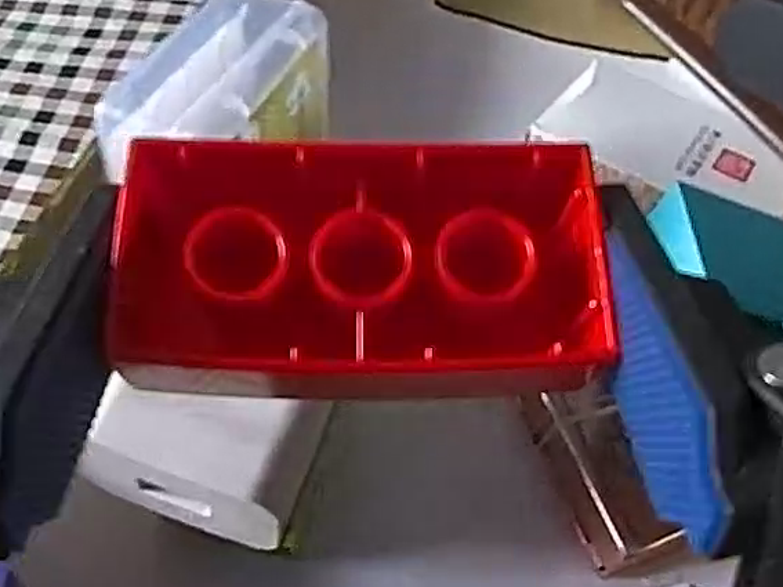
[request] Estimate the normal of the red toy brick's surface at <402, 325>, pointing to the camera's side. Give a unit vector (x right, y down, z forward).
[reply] x=0.11, y=-0.21, z=-0.97
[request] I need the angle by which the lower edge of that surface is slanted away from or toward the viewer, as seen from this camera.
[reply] toward by 10 degrees
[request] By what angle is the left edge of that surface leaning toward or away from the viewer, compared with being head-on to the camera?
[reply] toward by 7 degrees
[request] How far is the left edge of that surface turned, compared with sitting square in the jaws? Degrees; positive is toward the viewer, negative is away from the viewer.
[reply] 3
